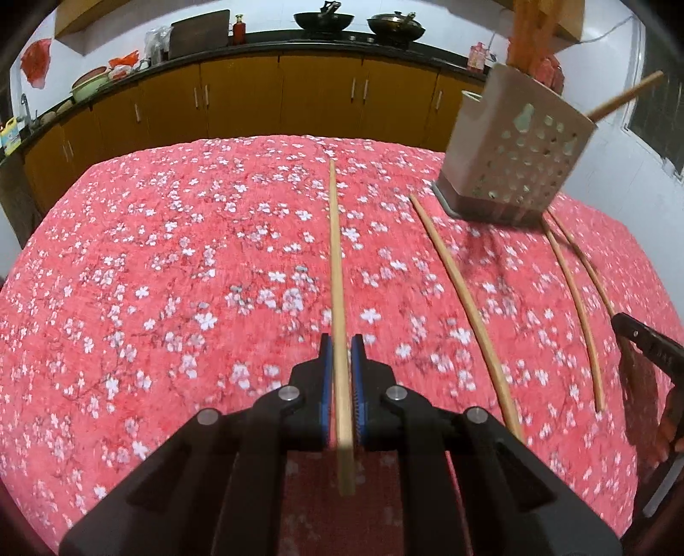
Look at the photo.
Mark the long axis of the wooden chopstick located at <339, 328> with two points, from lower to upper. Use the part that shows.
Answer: <348, 495> and <331, 159>
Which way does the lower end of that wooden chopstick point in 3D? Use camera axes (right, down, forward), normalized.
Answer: (0.05, 0.74, -0.67)
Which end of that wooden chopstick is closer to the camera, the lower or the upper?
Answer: the lower end
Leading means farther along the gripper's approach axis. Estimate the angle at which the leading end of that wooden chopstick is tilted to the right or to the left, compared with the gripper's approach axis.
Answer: to the left by 3 degrees
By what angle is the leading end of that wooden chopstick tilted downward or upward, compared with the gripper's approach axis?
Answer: upward by 33 degrees
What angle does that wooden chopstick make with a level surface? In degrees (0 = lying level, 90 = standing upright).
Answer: 3 degrees
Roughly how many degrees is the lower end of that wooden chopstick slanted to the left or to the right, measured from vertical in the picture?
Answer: to the right by 3 degrees
